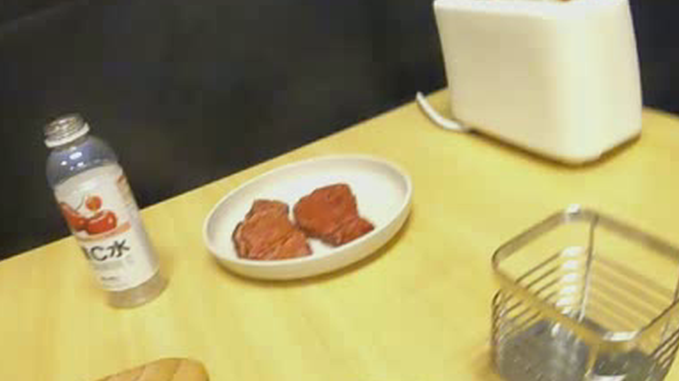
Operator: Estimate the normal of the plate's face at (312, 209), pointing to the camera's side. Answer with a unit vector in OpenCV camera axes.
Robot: (-0.22, -0.86, -0.46)
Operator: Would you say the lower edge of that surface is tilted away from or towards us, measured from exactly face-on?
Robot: Towards.
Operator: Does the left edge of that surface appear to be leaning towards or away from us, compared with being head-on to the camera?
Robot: Away.
